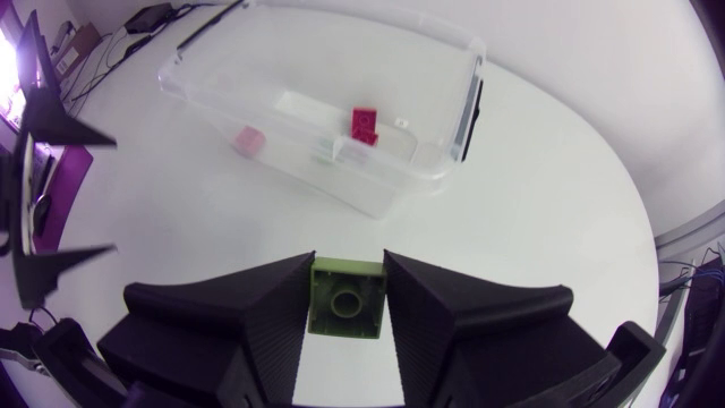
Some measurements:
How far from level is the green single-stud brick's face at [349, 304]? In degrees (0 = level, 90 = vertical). 27 degrees
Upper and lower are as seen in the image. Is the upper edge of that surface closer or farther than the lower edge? closer
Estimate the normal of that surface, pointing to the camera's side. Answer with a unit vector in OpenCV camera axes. x=0.04, y=0.13, z=-0.99
